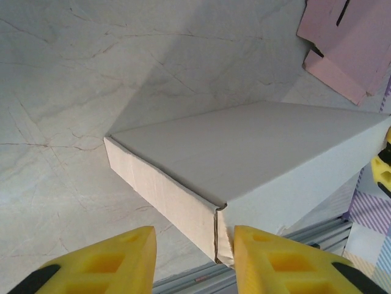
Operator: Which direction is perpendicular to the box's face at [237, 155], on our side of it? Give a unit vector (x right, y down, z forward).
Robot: [-0.04, -0.93, -0.36]
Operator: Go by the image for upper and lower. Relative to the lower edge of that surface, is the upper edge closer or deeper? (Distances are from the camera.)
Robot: deeper
